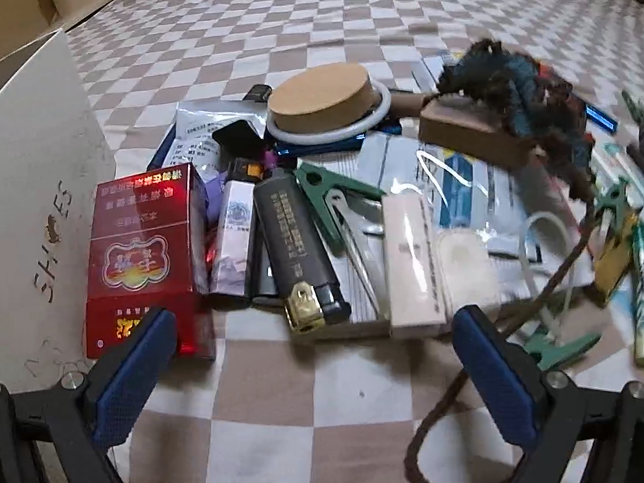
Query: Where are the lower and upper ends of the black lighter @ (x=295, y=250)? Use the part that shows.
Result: (x=323, y=328) and (x=267, y=172)
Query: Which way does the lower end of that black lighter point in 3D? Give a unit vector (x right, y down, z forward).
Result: (0.32, 0.76, -0.56)
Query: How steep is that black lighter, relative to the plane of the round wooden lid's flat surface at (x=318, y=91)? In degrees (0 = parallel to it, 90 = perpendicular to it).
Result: 6°
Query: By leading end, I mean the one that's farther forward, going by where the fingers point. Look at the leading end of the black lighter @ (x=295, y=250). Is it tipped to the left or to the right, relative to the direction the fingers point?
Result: Left
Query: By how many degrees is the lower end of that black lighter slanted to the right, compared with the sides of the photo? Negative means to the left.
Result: 20
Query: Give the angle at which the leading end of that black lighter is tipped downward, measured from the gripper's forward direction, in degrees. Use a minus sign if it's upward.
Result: -33
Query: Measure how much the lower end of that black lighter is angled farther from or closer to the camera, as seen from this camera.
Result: 37° closer
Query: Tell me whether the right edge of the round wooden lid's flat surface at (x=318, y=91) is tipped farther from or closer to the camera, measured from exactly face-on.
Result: Closer
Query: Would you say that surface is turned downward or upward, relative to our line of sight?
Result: Up
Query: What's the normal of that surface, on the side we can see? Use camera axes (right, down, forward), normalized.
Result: (-0.30, -0.57, -0.77)
